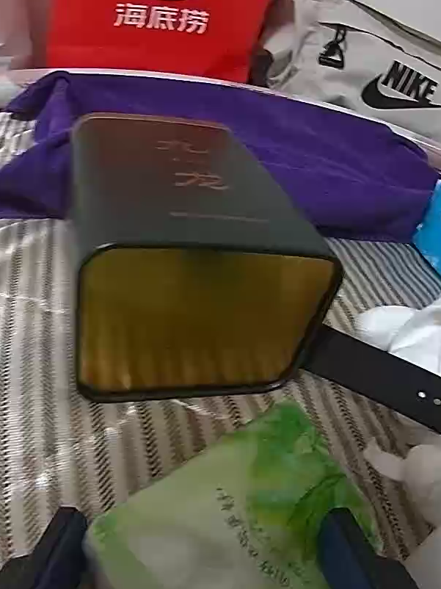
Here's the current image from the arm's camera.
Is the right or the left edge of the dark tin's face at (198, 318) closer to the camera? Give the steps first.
Normal (right, down, forward): x=0.27, y=0.64, z=-0.73
Result: left
